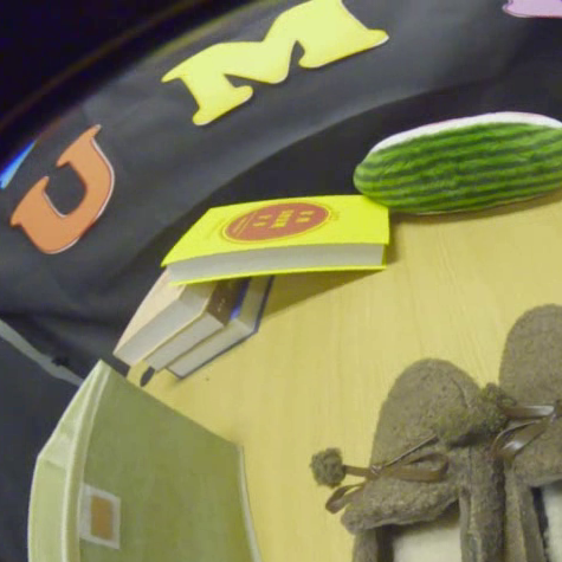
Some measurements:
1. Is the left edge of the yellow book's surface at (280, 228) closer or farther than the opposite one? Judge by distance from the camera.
Farther
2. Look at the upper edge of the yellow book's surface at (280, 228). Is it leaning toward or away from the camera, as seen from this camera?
Away from the camera
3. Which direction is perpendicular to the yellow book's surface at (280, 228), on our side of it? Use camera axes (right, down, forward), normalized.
x=-0.14, y=-0.81, z=-0.58
